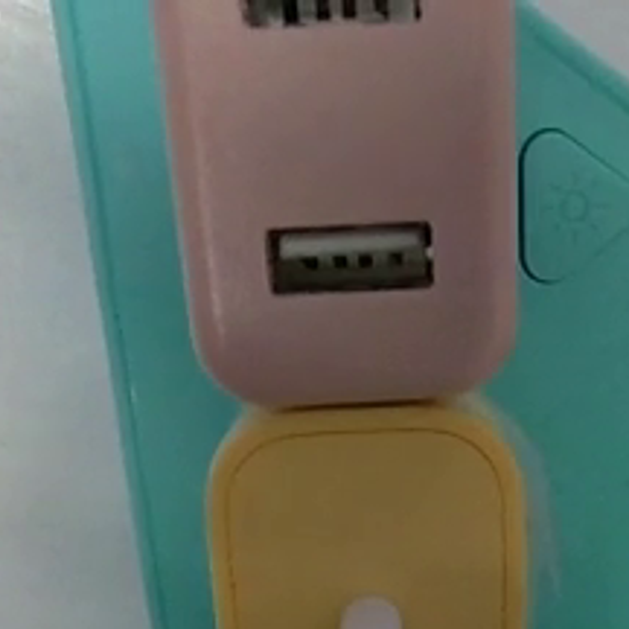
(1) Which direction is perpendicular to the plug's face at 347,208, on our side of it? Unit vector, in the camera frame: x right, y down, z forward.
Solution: x=-0.02, y=0.14, z=-0.99
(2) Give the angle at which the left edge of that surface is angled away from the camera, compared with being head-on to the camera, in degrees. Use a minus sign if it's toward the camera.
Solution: 0
